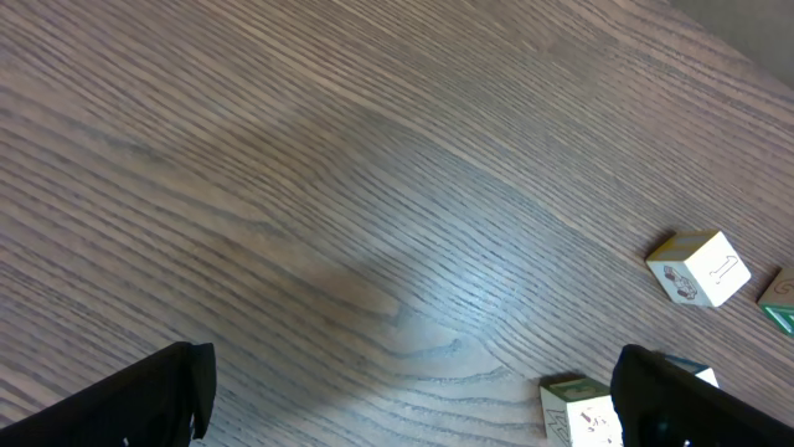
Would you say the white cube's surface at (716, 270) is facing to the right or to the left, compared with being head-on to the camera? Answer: to the right
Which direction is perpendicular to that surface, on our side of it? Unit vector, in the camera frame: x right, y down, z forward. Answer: [0.10, -0.08, -0.99]
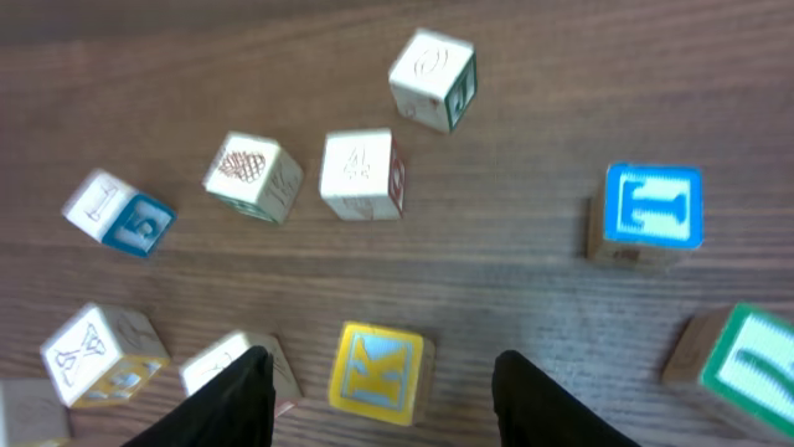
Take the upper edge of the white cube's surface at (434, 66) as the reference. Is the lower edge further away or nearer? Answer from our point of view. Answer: nearer
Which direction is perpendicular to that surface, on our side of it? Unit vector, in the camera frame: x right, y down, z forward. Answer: [-0.21, -0.37, -0.91]
